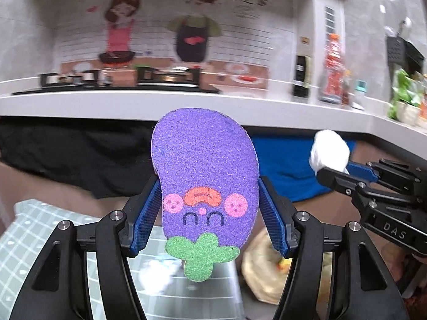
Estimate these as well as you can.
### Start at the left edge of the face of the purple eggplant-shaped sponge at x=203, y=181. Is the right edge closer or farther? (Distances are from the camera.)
farther

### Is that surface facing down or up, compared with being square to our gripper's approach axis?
up

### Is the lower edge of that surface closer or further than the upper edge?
closer

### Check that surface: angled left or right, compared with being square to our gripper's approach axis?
right

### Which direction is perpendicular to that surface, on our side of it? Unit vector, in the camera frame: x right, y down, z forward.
x=0.19, y=-0.27, z=-0.94

